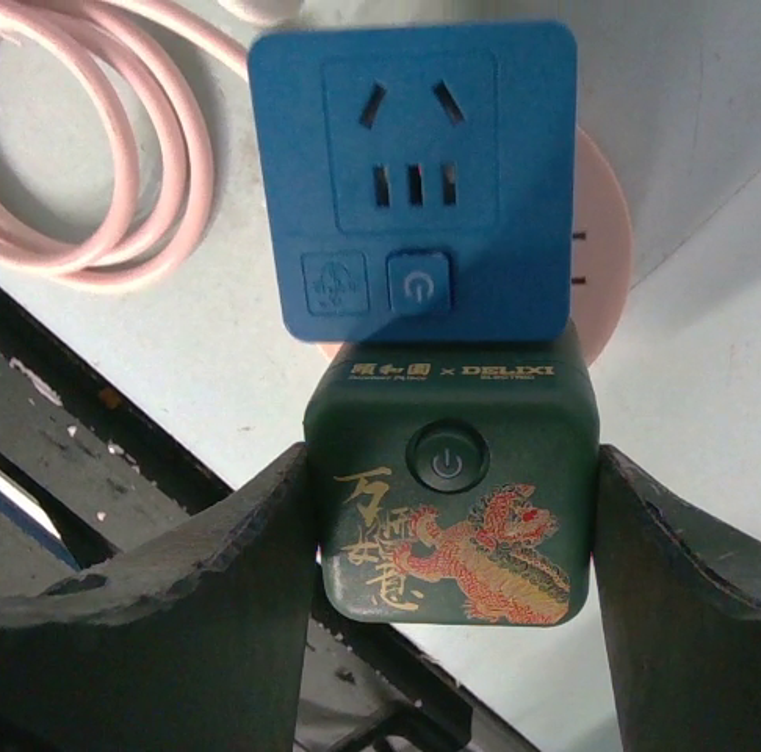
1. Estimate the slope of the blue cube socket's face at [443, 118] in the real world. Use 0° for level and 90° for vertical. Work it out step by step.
Normal (right, down, forward): x=-0.17, y=0.38, z=-0.91
Up: x=-0.21, y=0.37, z=-0.91
Result: 2 degrees
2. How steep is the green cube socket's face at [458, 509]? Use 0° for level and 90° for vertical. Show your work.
Normal (right, down, forward): x=-0.16, y=0.33, z=-0.93
Up: x=-0.21, y=0.37, z=-0.91
Result: 4 degrees
